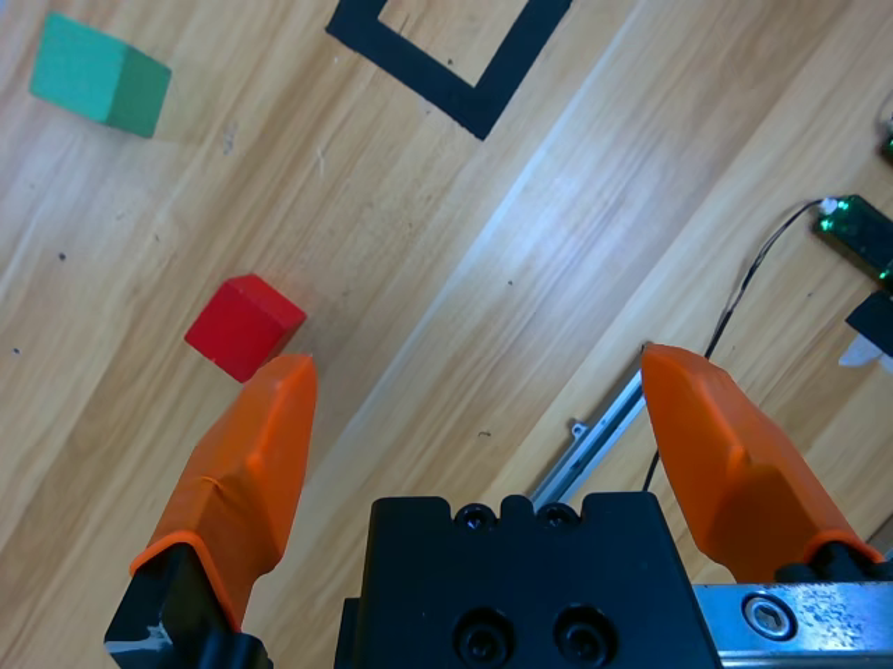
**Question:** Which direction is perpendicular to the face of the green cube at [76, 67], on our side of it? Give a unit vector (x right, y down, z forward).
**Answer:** [-0.04, 0.16, -0.99]

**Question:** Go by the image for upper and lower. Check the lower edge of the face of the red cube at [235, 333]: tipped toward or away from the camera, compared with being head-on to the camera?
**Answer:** Away from the camera

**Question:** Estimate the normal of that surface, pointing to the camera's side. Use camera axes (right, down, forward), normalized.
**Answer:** [-0.02, 0.17, -0.99]

